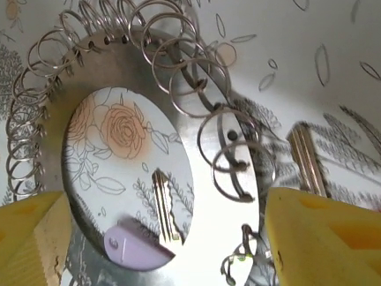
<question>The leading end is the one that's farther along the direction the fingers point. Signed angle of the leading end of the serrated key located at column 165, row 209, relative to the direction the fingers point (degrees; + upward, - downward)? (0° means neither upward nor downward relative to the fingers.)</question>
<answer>62</answer>
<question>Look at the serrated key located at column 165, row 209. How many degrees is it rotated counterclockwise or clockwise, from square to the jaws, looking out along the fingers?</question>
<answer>9° counterclockwise.</answer>
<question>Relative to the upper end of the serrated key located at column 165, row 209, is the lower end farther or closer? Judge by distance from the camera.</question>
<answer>Farther.</answer>
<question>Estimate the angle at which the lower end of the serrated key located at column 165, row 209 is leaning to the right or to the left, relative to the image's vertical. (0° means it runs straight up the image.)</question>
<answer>9° to the right.</answer>
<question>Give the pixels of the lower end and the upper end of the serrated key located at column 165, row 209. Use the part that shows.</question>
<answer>column 172, row 254 and column 158, row 169</answer>
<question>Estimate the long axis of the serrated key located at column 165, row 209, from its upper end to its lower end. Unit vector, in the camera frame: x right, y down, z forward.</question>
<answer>x=0.16, y=0.98, z=0.15</answer>
